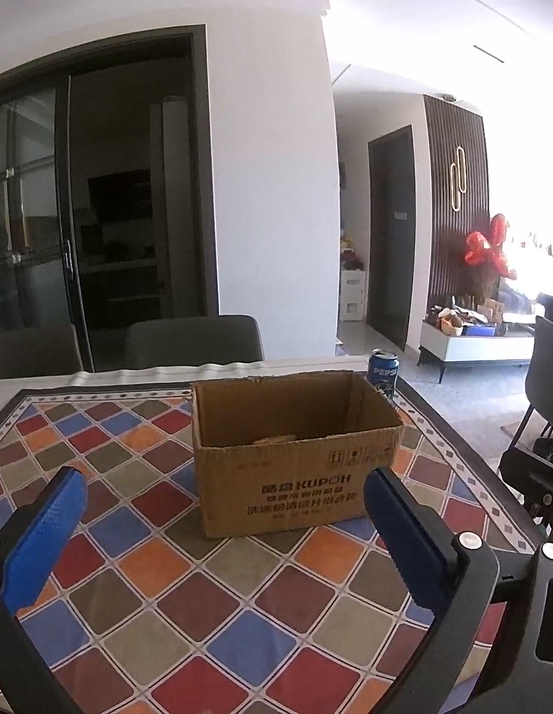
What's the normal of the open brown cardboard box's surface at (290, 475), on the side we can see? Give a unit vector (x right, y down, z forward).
x=0.21, y=0.40, z=-0.89
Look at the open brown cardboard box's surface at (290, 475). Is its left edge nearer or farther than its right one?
nearer
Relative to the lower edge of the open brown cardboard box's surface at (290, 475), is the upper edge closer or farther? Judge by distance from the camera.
closer
